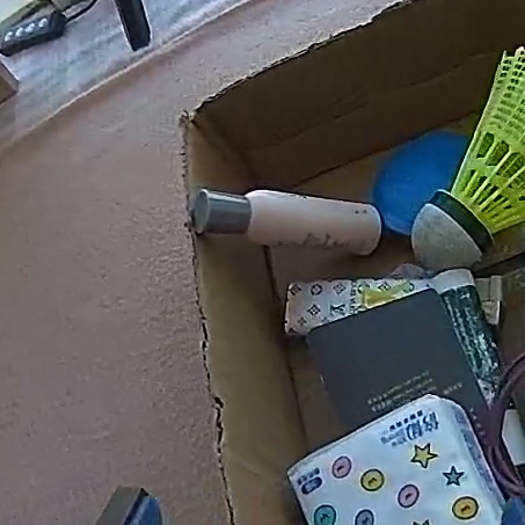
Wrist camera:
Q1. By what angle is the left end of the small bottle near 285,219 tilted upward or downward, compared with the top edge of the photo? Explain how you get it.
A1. Ends: left 189,210; right 382,230
Result: upward by 6°

